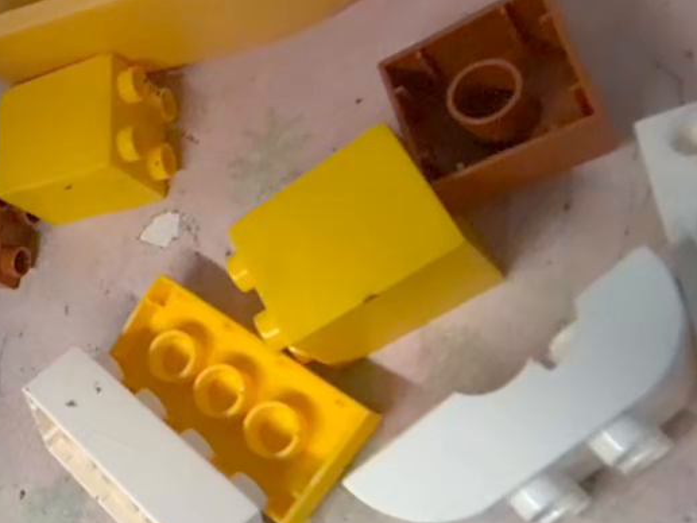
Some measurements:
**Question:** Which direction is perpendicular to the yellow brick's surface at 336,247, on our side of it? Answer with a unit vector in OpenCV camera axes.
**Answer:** (-0.31, -0.20, -0.93)

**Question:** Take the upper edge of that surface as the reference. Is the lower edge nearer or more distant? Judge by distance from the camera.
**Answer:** nearer

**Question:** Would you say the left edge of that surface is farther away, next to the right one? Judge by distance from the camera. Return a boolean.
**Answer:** true

